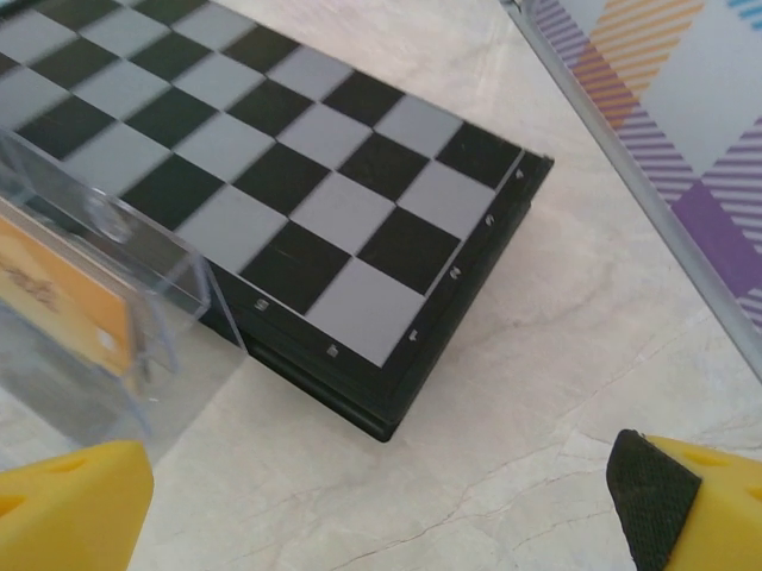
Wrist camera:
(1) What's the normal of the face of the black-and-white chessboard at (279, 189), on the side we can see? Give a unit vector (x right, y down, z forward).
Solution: x=0.08, y=-0.49, z=-0.87
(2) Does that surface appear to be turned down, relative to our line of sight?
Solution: No
